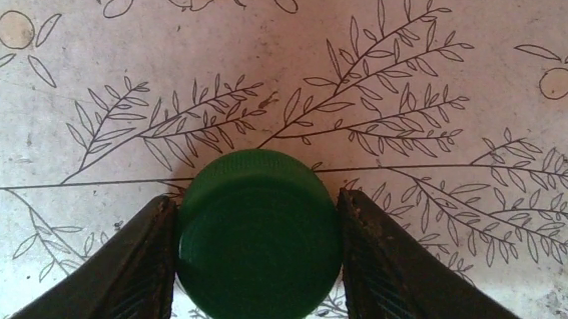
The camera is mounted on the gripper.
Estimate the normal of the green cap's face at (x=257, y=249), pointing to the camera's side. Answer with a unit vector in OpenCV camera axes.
x=0.08, y=0.24, z=-0.97
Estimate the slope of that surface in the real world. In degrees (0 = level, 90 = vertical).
3°
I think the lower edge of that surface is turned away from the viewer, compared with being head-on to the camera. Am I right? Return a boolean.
true
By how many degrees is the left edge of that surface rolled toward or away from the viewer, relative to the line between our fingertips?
0°
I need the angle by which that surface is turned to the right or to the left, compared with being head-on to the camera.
to the right by 1°
